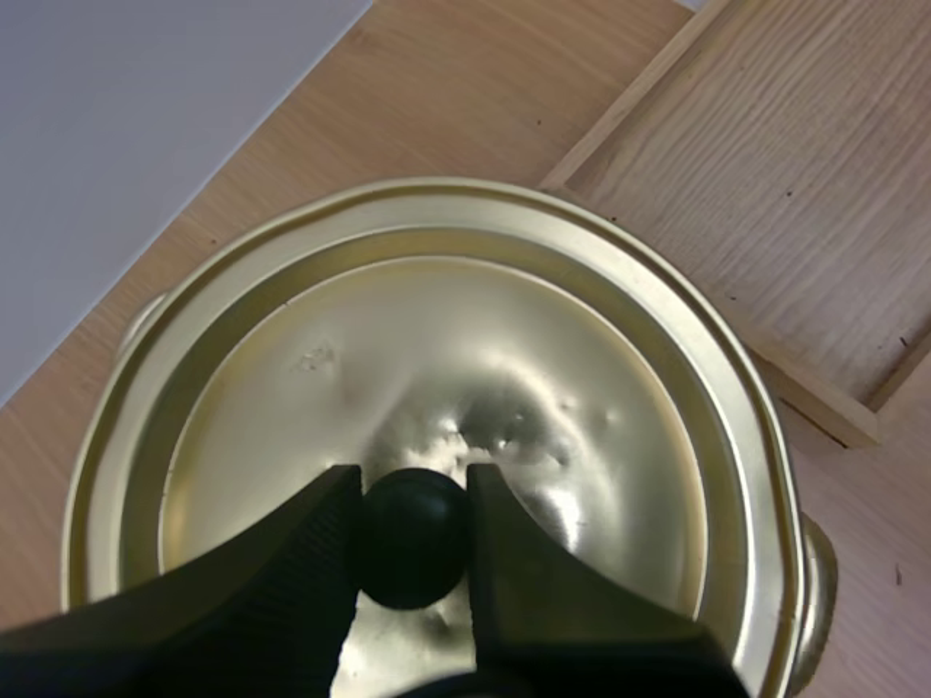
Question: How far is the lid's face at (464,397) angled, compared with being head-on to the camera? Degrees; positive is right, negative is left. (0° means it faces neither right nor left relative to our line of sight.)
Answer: -5

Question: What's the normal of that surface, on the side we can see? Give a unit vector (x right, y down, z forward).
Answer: x=-0.08, y=-0.10, z=-0.99

